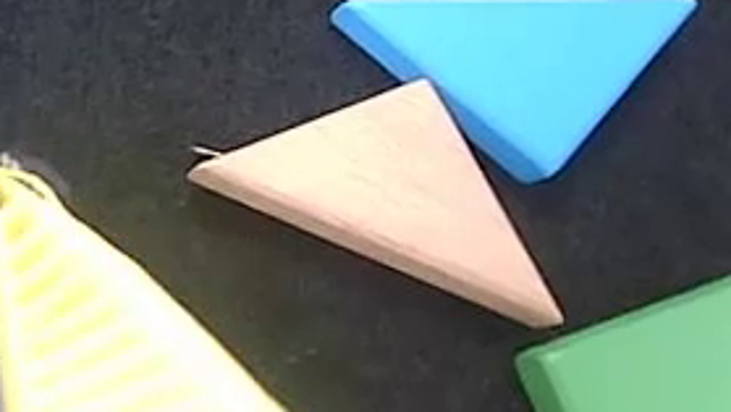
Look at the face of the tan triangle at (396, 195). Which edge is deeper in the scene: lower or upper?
The upper edge
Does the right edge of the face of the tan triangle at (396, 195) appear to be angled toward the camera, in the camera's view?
No
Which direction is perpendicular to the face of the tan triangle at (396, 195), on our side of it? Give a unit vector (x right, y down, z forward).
x=0.33, y=-0.13, z=-0.93
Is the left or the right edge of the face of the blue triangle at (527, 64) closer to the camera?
The left edge
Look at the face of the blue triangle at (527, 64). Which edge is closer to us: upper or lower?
The lower edge
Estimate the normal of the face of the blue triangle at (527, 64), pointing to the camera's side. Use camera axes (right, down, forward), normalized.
x=0.32, y=-0.19, z=-0.93
